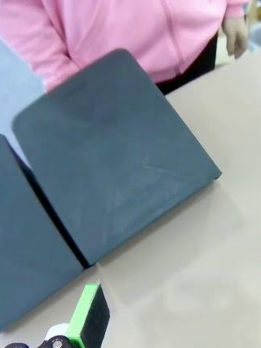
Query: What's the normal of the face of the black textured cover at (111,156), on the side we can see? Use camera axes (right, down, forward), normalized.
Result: x=-0.14, y=-0.21, z=-0.97
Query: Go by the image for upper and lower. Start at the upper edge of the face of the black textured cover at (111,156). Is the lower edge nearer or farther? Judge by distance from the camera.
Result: Nearer
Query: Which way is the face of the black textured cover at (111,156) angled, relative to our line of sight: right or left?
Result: Left
